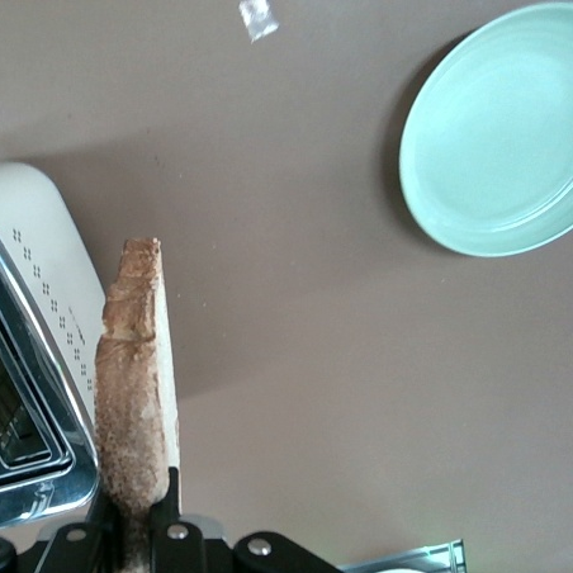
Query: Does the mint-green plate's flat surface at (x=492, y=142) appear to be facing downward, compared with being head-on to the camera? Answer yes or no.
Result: yes
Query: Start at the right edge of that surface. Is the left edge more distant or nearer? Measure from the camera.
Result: nearer
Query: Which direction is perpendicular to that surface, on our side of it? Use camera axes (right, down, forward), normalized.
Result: (0.22, 0.35, -0.91)
